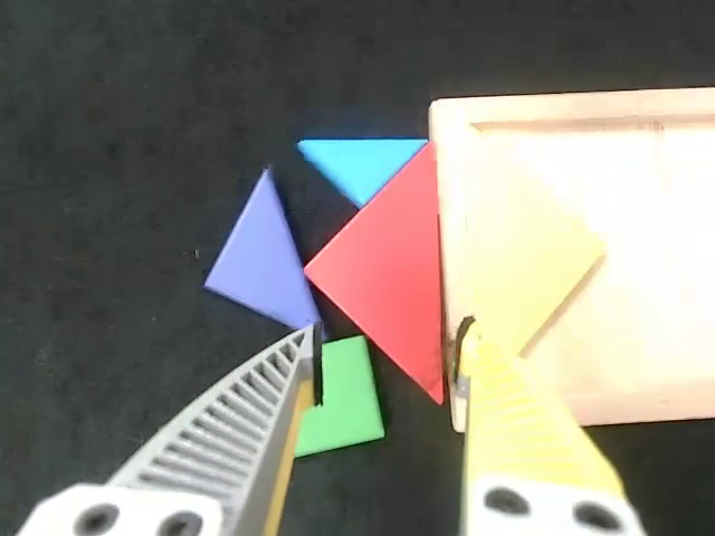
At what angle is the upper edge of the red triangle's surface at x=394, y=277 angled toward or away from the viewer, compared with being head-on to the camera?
Away by 5°.
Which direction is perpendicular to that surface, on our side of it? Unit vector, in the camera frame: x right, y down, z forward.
x=0.04, y=-0.11, z=-0.99
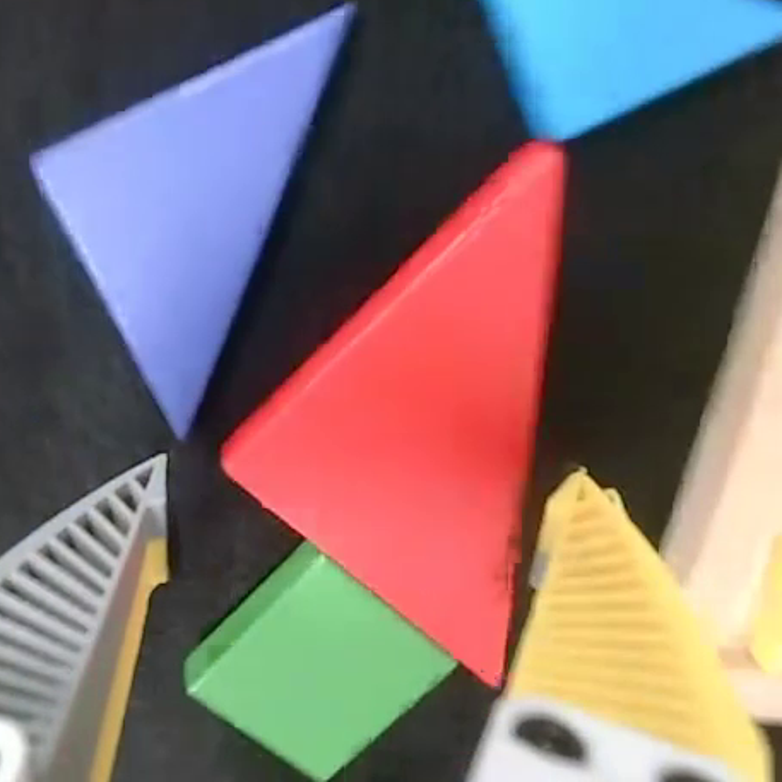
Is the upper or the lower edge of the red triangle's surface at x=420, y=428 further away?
Lower.
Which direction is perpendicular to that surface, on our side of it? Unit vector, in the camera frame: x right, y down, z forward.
x=0.23, y=0.42, z=-0.88
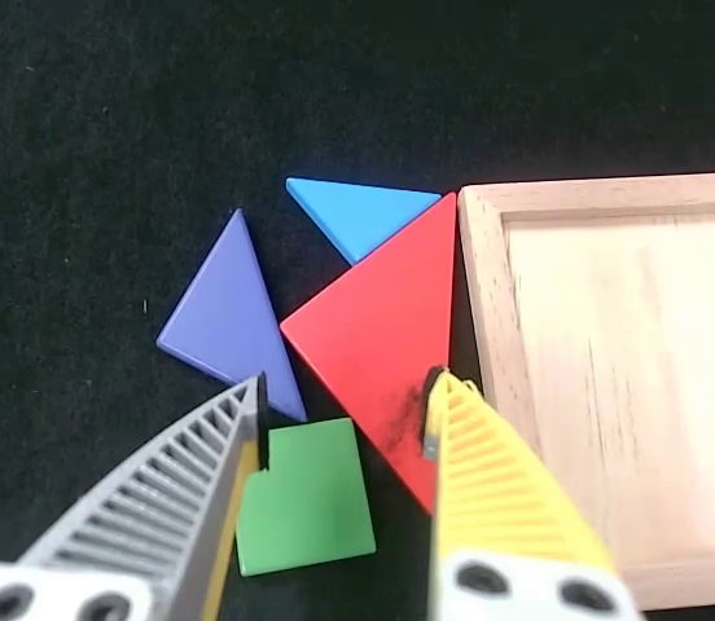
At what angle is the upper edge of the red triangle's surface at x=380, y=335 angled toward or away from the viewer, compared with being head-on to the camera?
Away by 12°.
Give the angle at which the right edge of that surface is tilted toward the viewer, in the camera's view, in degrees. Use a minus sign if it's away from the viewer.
-10
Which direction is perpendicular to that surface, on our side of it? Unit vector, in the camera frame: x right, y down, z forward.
x=0.13, y=-0.24, z=-0.96
